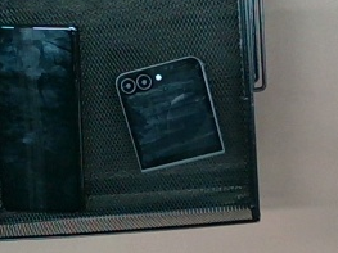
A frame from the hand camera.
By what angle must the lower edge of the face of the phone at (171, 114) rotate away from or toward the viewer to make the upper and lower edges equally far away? turn it toward the viewer by 2°
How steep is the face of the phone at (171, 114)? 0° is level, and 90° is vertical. 8°
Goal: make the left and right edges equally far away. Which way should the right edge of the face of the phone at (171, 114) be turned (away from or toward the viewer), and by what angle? turn it away from the viewer by 8°
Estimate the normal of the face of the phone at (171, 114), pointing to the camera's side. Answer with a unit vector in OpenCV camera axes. [-0.14, 0.06, -0.99]
